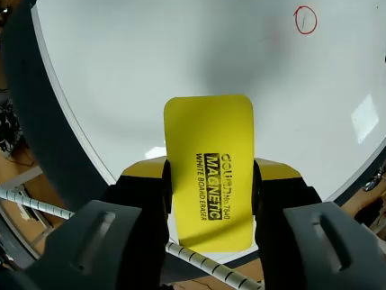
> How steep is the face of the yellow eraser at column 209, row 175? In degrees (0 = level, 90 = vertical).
9°.
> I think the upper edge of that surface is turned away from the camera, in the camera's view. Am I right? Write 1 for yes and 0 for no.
0
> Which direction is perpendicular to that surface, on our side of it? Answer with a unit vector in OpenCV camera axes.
x=-0.14, y=0.19, z=-0.97
